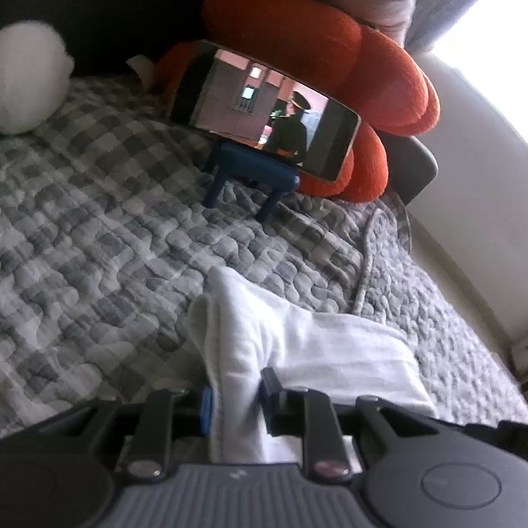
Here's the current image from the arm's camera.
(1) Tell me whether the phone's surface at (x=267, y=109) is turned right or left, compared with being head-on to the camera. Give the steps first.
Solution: Normal (right, down, forward): [0.36, 0.37, -0.86]
Result: Right
